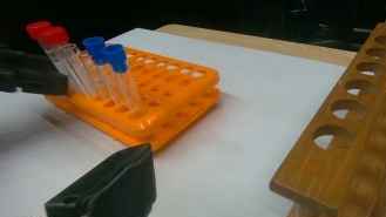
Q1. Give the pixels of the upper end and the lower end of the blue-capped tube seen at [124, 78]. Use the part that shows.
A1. [112, 45] and [135, 108]

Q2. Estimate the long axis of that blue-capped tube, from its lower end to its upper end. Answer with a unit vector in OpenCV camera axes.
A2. [-0.11, -0.76, -0.64]

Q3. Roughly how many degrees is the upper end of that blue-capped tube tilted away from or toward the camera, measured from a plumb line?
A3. toward by 8°

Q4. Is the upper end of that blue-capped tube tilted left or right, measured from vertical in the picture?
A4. left

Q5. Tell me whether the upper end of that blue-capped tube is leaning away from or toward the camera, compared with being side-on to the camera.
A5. toward

